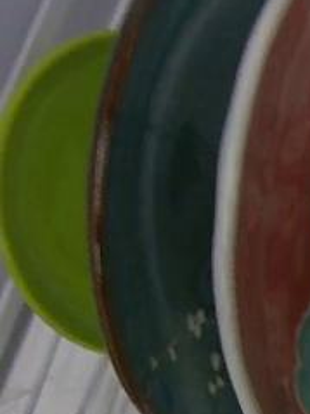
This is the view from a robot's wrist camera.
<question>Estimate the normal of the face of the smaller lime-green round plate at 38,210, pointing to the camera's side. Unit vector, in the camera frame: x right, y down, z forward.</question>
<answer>x=0.85, y=-0.01, z=-0.53</answer>
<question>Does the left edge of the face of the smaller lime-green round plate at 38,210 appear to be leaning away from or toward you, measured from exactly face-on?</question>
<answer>toward</answer>
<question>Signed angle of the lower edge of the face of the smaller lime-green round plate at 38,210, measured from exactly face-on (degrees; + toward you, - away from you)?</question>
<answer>2</answer>
